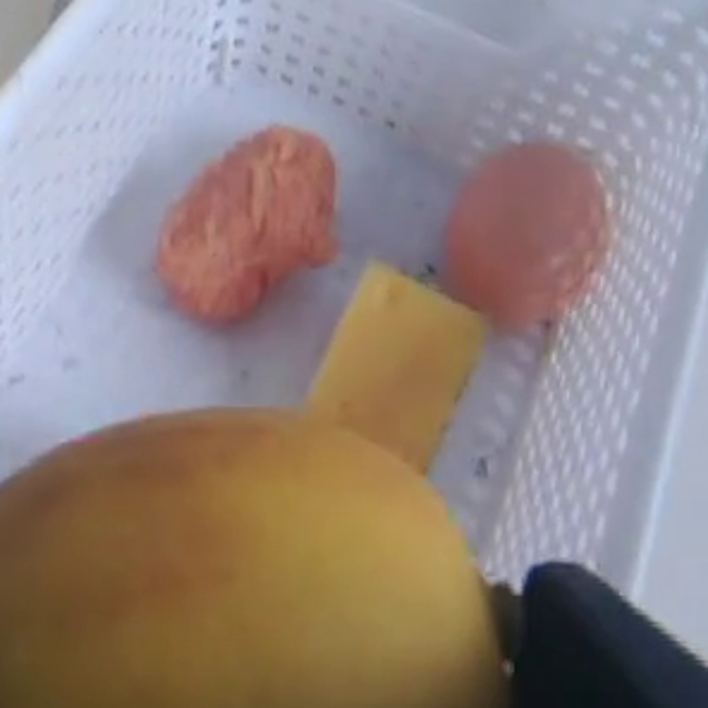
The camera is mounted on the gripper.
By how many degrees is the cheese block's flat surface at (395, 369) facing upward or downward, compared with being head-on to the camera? up by 10 deg
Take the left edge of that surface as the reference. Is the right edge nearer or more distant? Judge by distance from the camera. more distant
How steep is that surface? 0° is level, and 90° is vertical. 21 deg
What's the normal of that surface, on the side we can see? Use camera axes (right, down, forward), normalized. (0.20, -0.18, -0.96)
